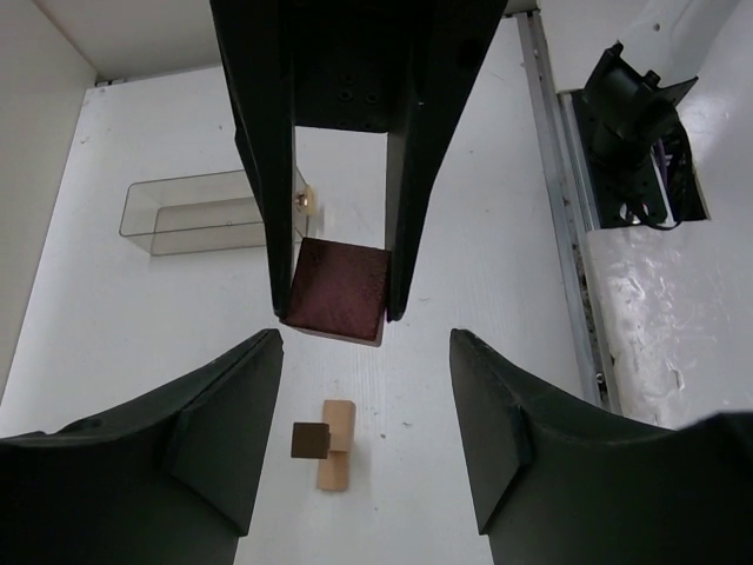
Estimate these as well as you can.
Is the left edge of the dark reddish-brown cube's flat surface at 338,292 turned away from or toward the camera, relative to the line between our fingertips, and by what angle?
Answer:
Away from the camera by 2 degrees.
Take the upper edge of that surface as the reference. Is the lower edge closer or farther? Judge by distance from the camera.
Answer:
Closer.
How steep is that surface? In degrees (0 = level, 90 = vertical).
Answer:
12 degrees.
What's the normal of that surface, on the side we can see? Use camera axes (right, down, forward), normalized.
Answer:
x=-0.04, y=-0.22, z=-0.98
